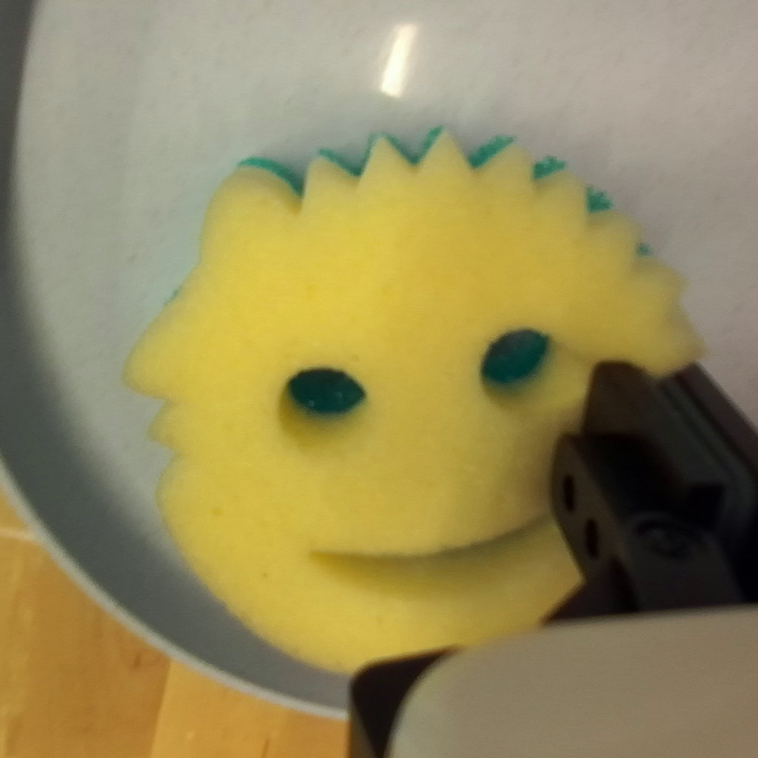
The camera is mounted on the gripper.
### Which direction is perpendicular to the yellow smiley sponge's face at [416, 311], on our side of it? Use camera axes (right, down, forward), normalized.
[0.12, 0.33, -0.94]

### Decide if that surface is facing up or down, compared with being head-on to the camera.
down

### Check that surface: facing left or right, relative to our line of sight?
right

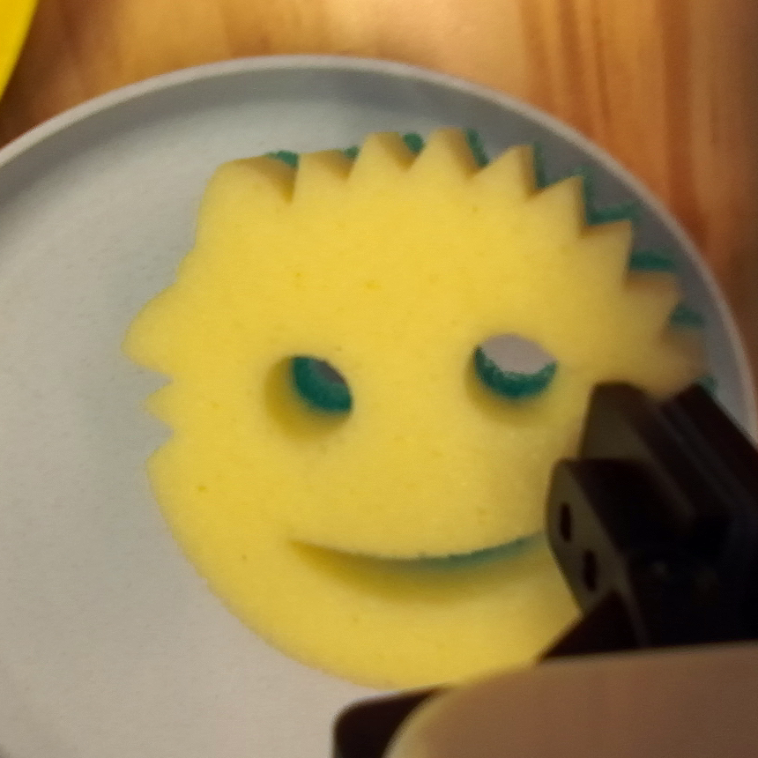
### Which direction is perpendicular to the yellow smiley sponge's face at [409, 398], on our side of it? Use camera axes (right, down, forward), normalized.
[-0.04, 0.29, -0.96]

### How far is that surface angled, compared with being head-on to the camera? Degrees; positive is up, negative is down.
-18

